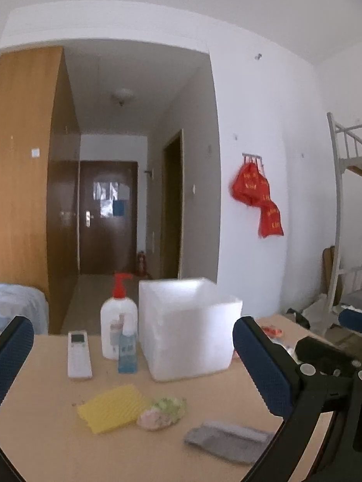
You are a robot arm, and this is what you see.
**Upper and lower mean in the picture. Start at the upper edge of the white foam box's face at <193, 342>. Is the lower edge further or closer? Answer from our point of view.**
further

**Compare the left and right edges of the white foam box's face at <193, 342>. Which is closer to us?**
left

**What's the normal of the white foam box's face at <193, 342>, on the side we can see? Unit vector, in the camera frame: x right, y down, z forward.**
(0.34, 0.12, -0.93)

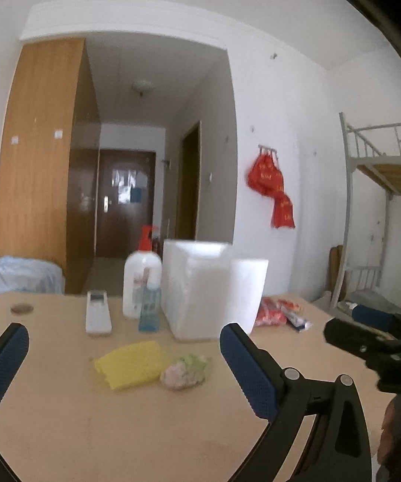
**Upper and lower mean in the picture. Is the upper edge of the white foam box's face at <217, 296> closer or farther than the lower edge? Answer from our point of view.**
closer

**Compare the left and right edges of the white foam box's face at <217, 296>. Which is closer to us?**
left

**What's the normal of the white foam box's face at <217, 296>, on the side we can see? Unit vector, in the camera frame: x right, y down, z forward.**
(0.36, 0.17, -0.92)

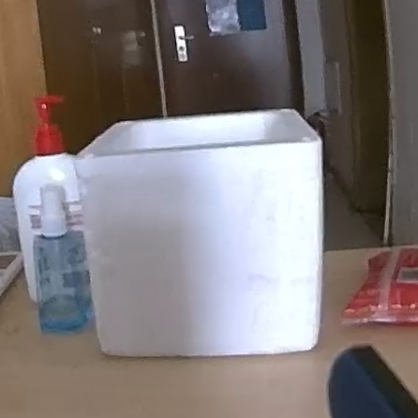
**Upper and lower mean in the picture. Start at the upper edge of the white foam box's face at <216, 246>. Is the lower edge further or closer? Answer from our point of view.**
further

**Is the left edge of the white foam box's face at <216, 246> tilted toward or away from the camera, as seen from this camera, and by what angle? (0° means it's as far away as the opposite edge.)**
away by 2 degrees

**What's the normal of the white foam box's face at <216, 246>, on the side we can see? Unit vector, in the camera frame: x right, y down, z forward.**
(-0.04, 0.29, -0.96)

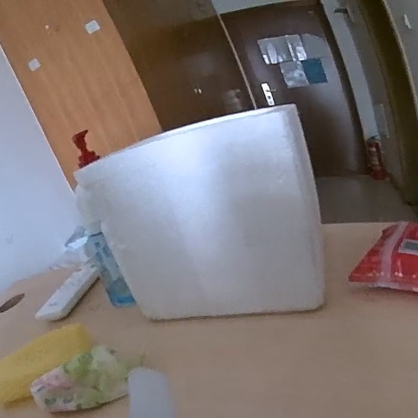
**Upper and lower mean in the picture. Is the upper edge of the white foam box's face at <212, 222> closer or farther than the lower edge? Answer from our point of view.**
closer

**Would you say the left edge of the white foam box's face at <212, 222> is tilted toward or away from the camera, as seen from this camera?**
away

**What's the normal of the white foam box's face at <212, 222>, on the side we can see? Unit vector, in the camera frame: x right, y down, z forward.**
(-0.25, 0.33, -0.91)

